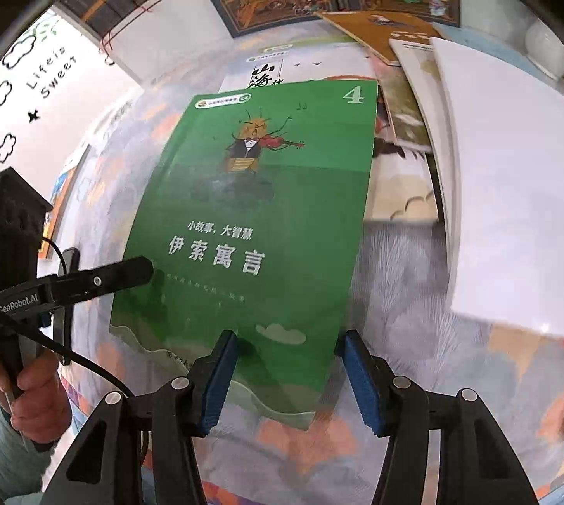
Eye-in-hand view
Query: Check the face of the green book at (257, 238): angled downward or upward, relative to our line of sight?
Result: upward
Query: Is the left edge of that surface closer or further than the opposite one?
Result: further
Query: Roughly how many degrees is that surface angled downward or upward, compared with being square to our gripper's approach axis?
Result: upward by 23 degrees
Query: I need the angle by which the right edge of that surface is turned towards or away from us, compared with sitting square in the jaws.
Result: towards us by 15 degrees
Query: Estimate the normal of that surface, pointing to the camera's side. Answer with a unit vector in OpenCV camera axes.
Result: (-0.28, -0.22, -0.94)
